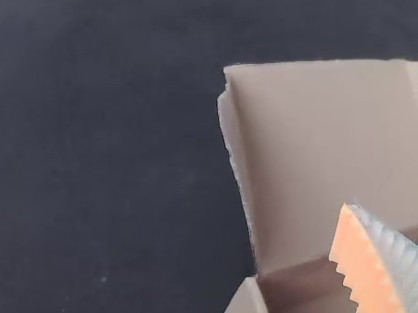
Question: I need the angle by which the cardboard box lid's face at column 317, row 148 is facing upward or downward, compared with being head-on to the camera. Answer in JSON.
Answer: {"direction": "up", "degrees": 12}

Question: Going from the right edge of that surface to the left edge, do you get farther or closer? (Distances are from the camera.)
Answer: closer

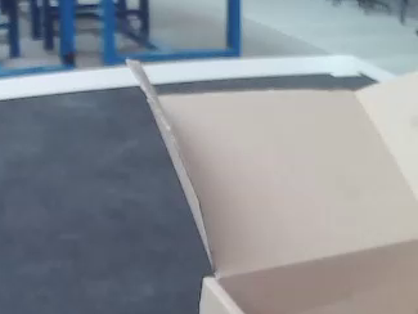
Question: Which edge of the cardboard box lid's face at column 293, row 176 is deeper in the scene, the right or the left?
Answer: right

